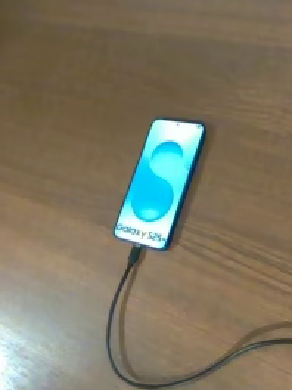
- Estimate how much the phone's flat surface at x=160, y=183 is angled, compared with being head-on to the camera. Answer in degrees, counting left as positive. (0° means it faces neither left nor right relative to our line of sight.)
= 27
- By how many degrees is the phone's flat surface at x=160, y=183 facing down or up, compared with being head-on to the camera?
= up by 22°
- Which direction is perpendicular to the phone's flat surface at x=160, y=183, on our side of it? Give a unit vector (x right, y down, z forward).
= [-0.45, -0.32, -0.84]
